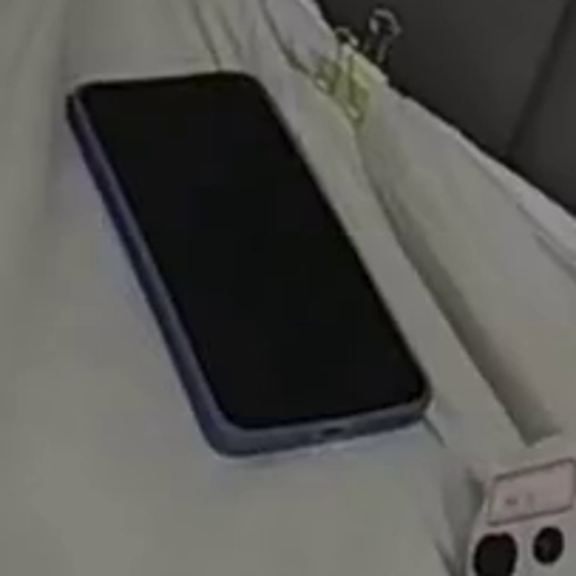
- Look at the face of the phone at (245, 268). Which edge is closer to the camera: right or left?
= Left.
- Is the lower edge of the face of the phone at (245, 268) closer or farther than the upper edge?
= Closer.
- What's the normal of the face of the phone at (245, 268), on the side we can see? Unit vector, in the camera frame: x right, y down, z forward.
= [0.34, -0.68, -0.65]
